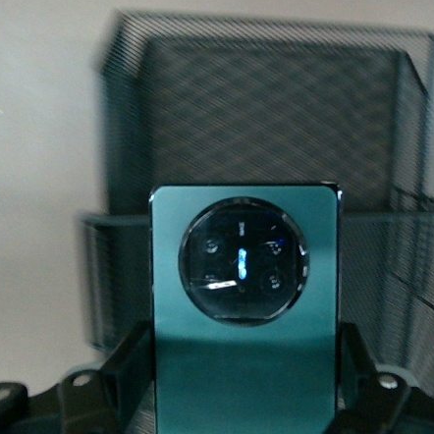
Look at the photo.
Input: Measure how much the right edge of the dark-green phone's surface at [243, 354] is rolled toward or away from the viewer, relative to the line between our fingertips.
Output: 3° toward
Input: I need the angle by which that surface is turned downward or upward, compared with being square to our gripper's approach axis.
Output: 1° up
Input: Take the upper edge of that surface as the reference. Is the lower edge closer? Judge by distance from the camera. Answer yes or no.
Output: no
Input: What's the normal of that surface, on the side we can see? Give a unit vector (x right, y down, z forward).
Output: x=-0.20, y=0.14, z=-0.97
